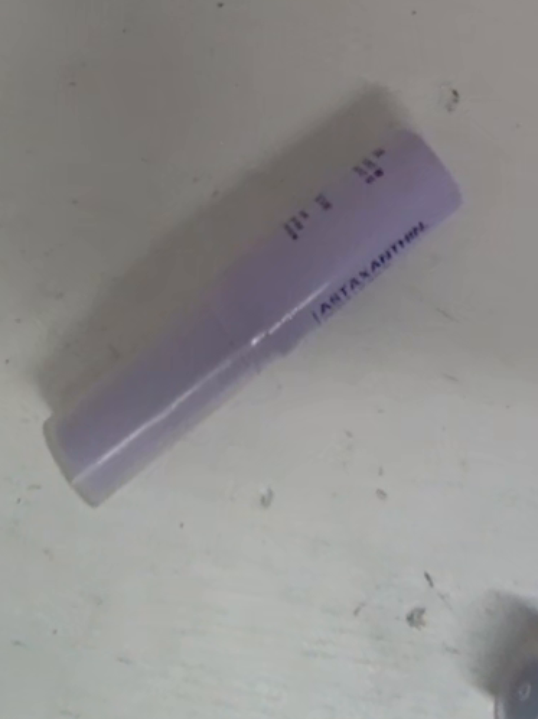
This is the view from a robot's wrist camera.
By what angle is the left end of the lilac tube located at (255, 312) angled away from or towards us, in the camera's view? 3° away
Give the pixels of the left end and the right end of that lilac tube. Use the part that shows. (66, 477) and (434, 155)
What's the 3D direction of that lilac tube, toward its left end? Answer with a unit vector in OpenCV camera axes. x=-0.78, y=0.62, z=0.07
